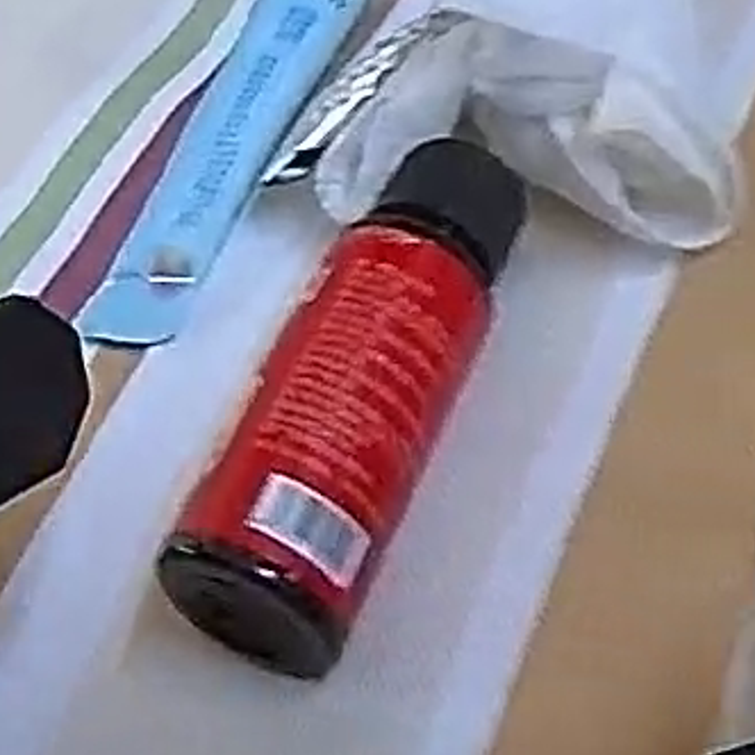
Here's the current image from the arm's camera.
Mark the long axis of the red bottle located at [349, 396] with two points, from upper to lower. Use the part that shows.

[482, 148] and [229, 650]

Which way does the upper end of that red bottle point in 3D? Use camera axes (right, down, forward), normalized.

[0.38, -0.73, 0.56]

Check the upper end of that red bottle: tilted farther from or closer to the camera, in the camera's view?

Farther

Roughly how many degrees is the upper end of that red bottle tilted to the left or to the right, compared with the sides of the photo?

Right by 27 degrees

